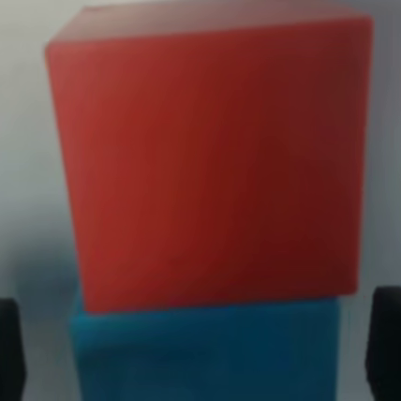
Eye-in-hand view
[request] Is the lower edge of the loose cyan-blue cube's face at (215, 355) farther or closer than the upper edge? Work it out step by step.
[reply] Normal (right, down, forward): x=0.09, y=0.43, z=-0.90
Result: Farther.
